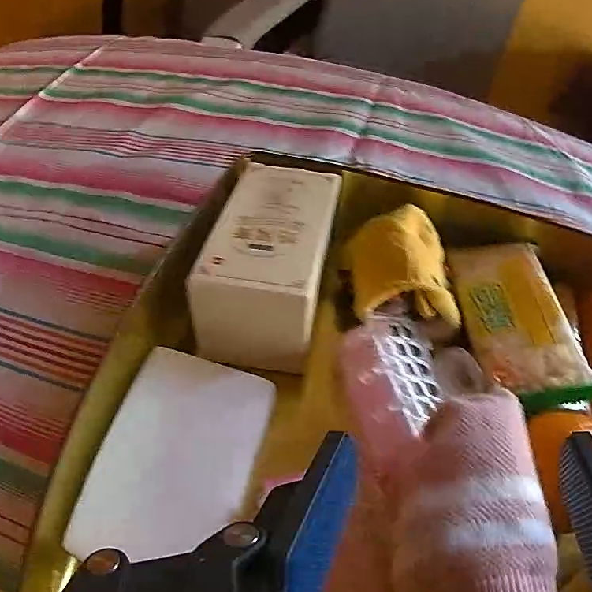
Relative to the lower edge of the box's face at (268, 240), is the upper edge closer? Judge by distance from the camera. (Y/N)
N
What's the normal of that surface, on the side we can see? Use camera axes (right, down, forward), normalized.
[0.01, -0.71, -0.71]
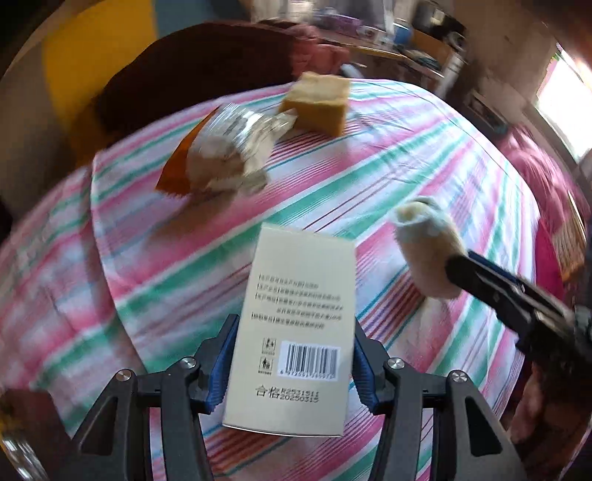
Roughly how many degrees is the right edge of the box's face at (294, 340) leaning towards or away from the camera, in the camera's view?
Away from the camera by 8°.
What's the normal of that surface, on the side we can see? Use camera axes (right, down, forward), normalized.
[0.14, -0.54, -0.83]
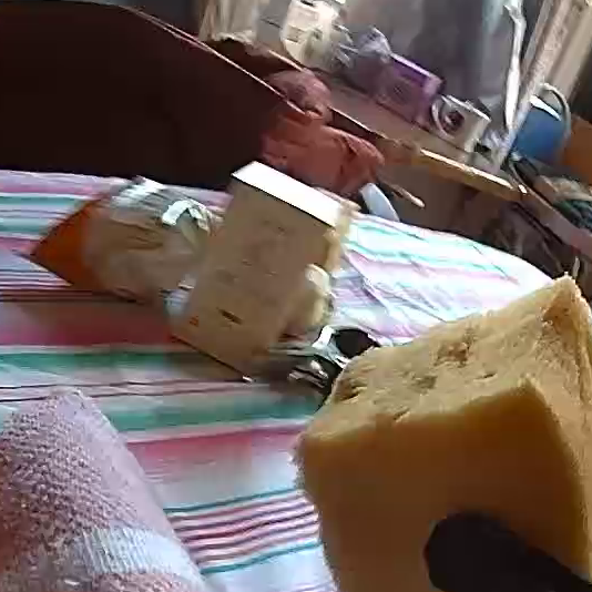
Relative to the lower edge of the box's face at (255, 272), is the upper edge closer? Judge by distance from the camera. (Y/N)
Y
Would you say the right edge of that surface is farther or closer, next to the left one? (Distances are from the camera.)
Closer.
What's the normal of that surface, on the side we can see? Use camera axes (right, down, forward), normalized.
[-0.16, 0.30, -0.94]
